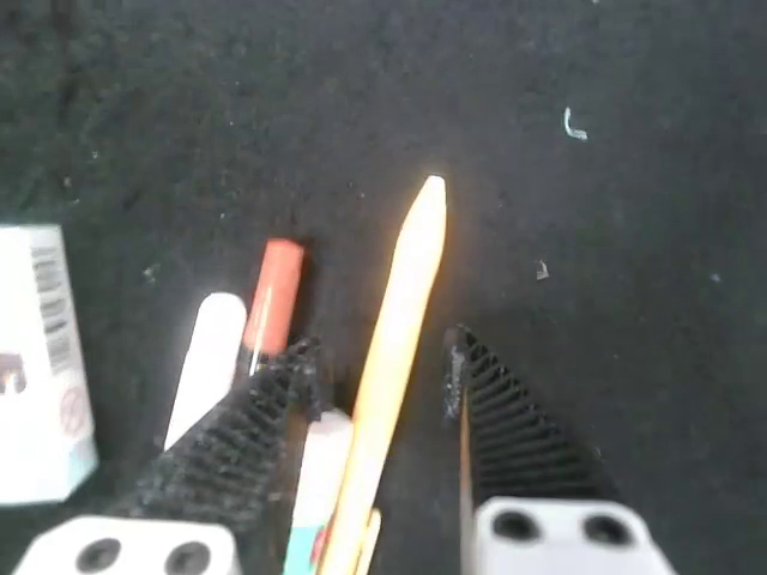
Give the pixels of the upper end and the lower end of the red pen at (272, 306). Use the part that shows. (289, 240) and (254, 375)
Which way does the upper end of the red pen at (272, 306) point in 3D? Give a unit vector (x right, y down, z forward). (0.26, -0.96, -0.09)
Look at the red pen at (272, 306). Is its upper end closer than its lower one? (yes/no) yes
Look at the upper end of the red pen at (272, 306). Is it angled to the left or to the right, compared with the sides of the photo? right
